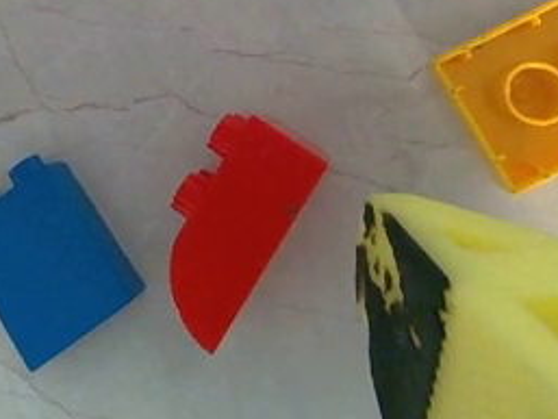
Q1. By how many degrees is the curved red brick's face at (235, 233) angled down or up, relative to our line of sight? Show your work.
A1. Normal (right, down, forward): (-0.10, 0.09, -0.99)
Result: Down by 6°.

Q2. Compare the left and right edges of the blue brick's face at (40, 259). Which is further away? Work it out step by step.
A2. Normal (right, down, forward): (-0.08, 0.09, -0.99)
Result: The left edge.

